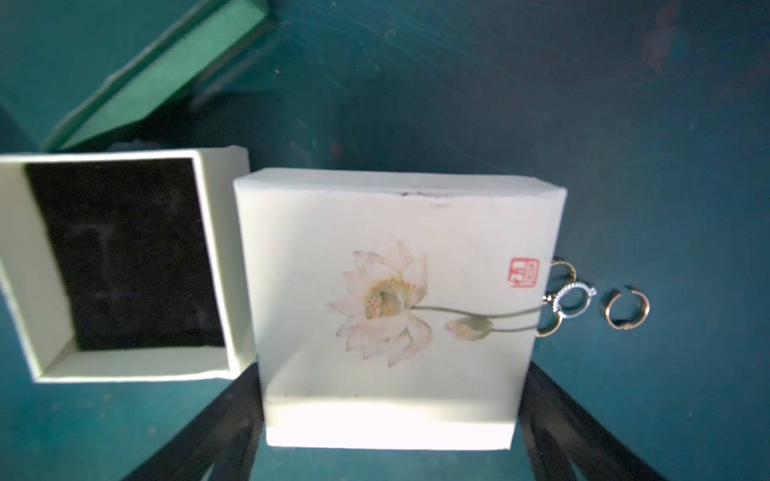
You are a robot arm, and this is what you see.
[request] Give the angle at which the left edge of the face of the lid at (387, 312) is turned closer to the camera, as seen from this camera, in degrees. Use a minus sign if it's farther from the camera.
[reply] 2
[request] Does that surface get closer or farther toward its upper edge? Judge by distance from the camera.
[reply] closer
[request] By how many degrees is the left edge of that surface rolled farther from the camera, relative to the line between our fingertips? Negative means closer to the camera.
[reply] -1
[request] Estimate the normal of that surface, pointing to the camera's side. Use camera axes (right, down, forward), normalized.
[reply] (0.02, 0.29, -0.96)
